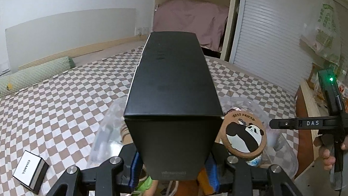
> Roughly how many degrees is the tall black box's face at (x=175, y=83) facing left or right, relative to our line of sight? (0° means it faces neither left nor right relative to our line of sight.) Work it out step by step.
Normal (right, down, forward): x=0.00, y=-0.71, z=-0.71
Result: Right by 1 degree
